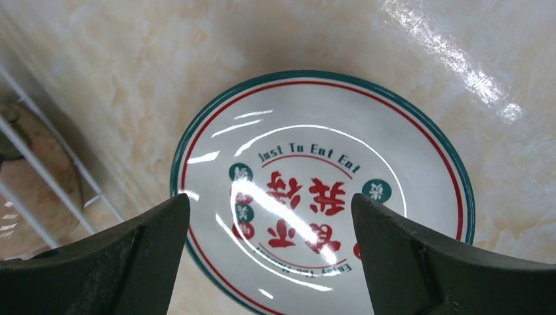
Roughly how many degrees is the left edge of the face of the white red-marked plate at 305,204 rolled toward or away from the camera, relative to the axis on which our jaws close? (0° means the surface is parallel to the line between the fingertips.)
away by 15°
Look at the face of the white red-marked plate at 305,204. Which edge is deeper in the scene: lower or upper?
lower
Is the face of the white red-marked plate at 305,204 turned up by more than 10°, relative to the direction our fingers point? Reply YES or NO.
YES
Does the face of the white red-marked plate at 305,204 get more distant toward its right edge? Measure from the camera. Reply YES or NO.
NO
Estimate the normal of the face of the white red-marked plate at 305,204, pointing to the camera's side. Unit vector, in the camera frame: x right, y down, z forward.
(-0.25, 0.36, -0.90)
